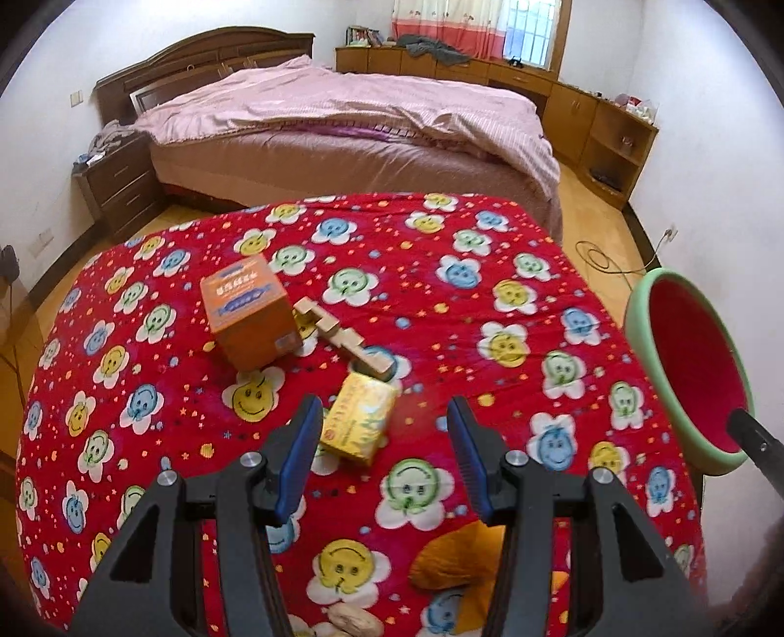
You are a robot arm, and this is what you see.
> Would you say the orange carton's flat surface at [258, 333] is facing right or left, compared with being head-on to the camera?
right
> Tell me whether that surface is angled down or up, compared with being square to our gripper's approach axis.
down
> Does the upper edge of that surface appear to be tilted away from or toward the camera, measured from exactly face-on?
toward the camera
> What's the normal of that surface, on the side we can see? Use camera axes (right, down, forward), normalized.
(0.59, 0.58, -0.56)
